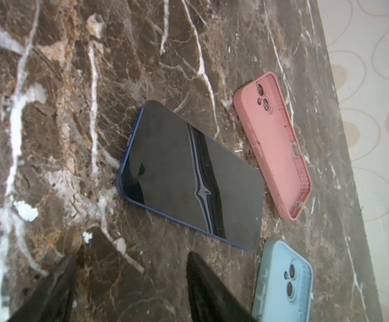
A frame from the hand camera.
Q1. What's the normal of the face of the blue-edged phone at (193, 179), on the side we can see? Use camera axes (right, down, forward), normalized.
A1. [0.74, -0.12, -0.66]

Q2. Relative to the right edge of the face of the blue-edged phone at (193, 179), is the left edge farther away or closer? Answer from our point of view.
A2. Closer.

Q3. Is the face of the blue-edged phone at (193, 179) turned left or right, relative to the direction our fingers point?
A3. Right.

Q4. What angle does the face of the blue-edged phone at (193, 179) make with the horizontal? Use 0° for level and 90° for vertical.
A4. 2 degrees.

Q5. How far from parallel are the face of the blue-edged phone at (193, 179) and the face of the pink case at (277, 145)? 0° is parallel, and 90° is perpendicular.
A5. 2 degrees.

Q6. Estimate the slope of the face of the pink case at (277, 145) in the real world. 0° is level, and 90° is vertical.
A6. 1 degree.

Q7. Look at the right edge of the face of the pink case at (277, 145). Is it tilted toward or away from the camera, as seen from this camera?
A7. Away from the camera.

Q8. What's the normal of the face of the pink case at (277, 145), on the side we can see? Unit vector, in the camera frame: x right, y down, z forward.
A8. [0.73, -0.10, -0.68]

